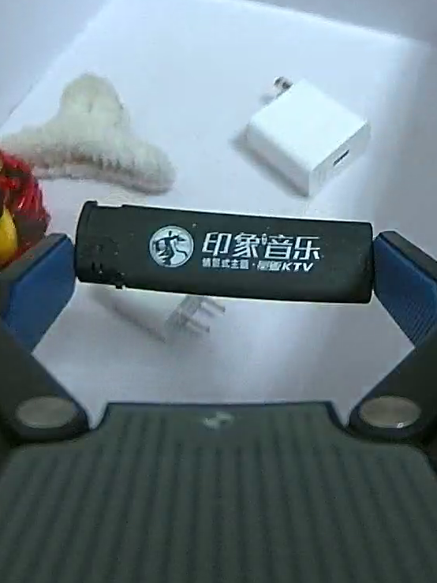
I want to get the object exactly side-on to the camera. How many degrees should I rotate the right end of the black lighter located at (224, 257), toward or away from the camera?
turn it 4 degrees away from the camera
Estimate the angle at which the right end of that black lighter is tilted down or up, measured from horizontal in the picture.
4 degrees down
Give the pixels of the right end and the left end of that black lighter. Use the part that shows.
(374, 265) and (74, 241)
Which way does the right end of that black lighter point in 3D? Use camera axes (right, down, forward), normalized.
x=0.99, y=0.09, z=-0.07
